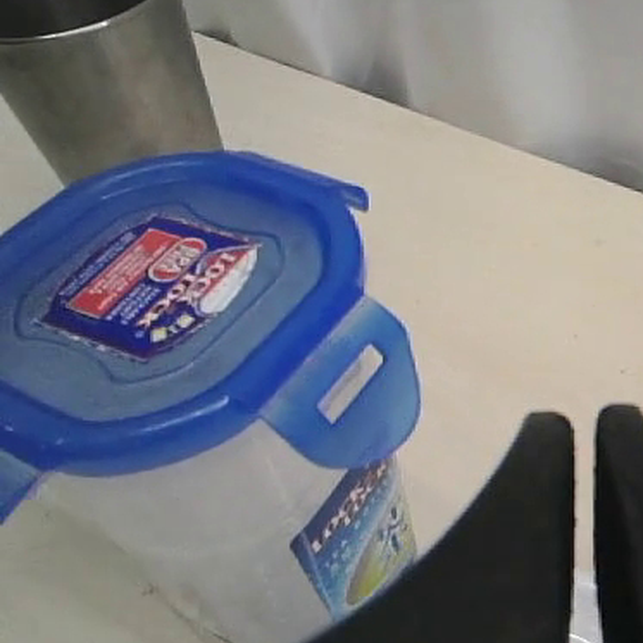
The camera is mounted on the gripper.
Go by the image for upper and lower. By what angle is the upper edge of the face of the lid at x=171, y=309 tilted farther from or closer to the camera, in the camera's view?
47 degrees farther

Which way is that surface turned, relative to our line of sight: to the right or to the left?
Left

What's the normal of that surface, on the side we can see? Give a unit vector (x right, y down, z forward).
(-0.20, -0.69, -0.70)

